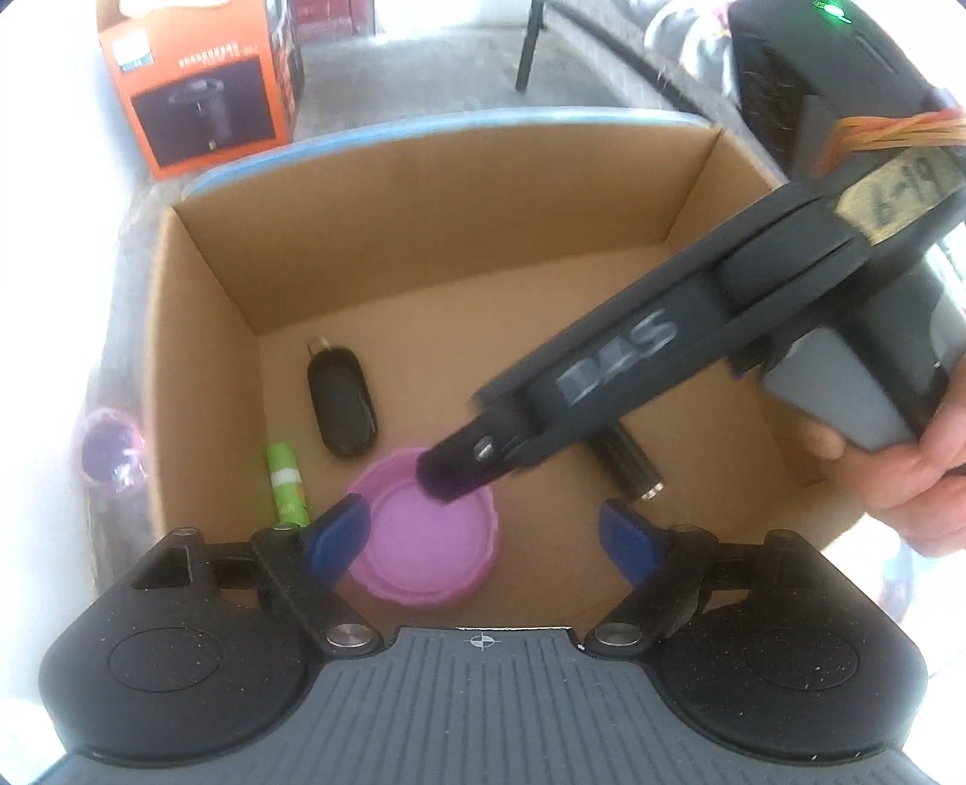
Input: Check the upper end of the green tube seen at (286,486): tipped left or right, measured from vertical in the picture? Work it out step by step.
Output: Ends: upper (277,442); lower (297,529)
Result: left
